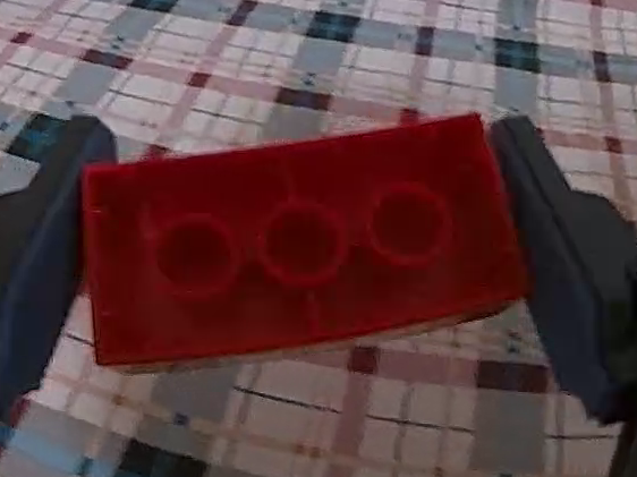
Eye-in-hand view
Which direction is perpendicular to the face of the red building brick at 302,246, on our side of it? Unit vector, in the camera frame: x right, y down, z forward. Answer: x=0.10, y=-0.25, z=-0.96
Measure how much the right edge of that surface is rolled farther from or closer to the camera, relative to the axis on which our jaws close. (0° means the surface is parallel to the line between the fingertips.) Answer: Farther from the camera by 4°.
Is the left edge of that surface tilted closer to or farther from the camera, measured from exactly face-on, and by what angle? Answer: Closer to the camera by 5°.
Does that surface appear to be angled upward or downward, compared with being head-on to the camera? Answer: Upward.
